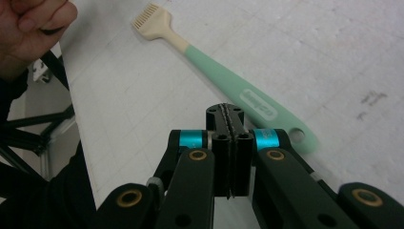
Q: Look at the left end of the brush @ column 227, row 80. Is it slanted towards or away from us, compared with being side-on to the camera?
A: away
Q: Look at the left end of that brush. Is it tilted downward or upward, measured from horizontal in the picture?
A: up
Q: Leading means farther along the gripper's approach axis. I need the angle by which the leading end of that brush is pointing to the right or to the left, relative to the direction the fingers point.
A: 36° left
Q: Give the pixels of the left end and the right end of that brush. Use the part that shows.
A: column 139, row 9 and column 313, row 150
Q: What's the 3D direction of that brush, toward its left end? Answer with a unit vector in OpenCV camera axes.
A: x=-0.54, y=-0.60, z=0.59
